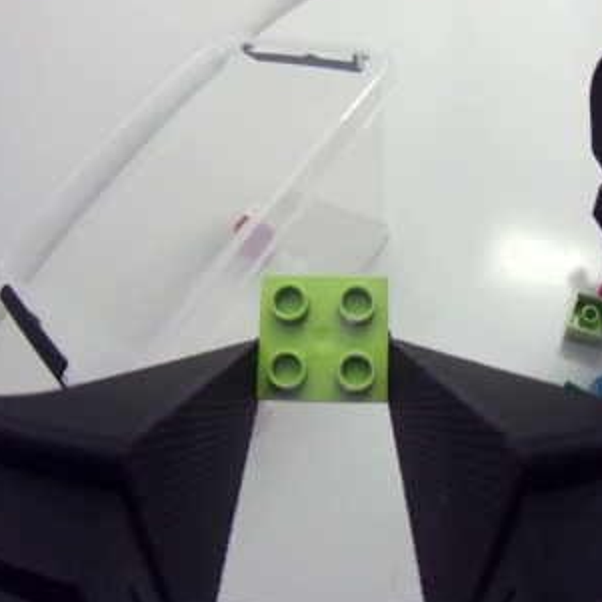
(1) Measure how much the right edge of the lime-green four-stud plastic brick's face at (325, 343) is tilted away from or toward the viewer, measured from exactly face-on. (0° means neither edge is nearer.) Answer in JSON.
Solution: {"direction": "toward", "degrees": 3}
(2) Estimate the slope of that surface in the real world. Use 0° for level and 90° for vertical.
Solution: 23 degrees.
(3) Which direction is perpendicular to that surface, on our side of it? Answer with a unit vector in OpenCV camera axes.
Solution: (-0.11, -0.15, -0.98)
